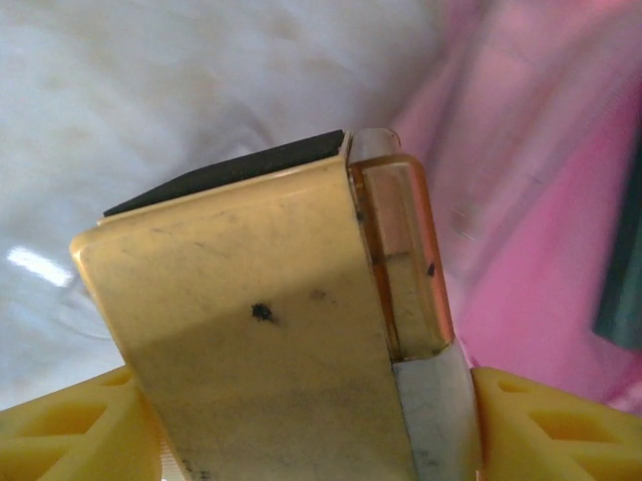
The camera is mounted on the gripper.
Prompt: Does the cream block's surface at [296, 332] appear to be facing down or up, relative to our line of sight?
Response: down

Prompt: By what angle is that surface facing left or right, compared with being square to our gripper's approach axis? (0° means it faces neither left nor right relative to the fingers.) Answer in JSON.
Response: {"direction": "left", "degrees": 6}

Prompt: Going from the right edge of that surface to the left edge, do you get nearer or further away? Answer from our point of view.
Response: further away

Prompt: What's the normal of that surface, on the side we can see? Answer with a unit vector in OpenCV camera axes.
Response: [-0.09, 0.31, -0.95]

